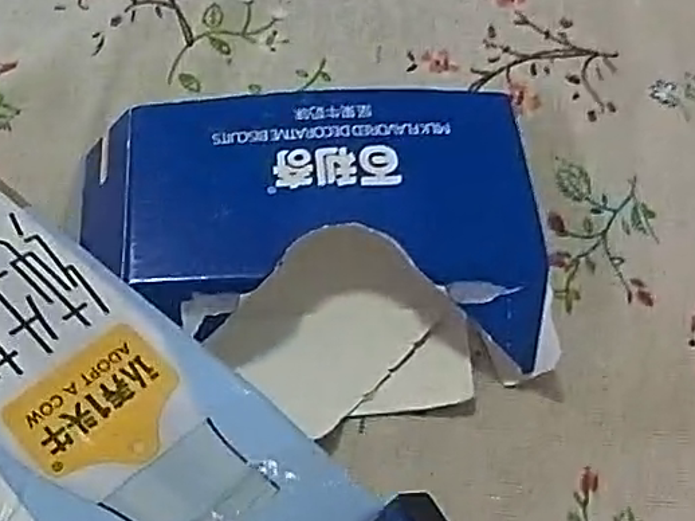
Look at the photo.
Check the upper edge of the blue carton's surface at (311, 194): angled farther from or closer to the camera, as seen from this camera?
Farther from the camera
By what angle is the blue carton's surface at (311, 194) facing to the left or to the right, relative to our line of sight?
To the right by 1 degree
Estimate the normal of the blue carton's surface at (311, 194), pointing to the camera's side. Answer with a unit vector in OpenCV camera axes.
[0.06, -0.44, -0.89]
